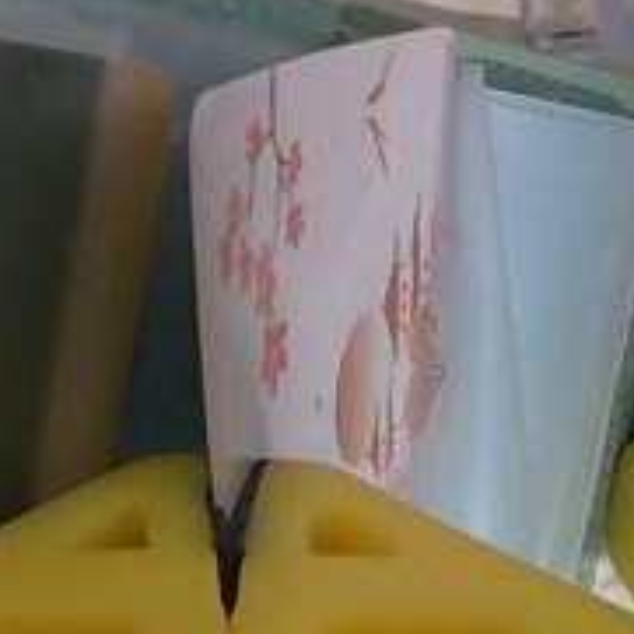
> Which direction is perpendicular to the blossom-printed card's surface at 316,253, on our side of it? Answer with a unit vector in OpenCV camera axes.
[0.65, 0.09, -0.76]
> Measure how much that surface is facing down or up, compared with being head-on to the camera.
4 degrees down
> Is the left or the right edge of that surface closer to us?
Left
